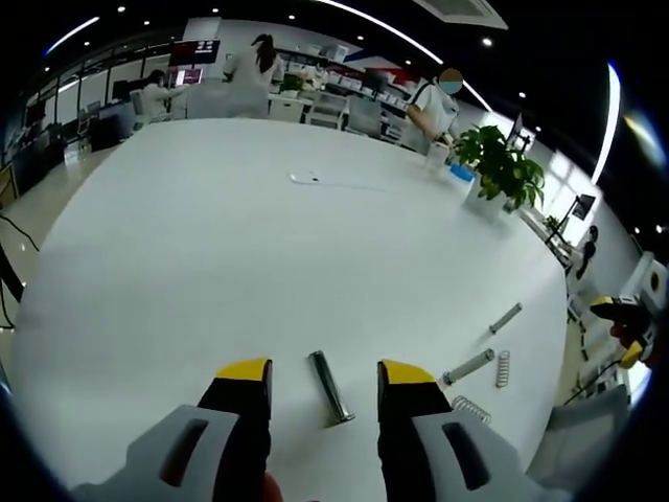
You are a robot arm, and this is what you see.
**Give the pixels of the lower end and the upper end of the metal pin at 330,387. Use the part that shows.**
344,422 and 316,352

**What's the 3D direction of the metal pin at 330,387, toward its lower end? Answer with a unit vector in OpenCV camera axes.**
x=0.37, y=0.72, z=-0.59

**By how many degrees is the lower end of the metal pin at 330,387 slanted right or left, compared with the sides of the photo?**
22° right.

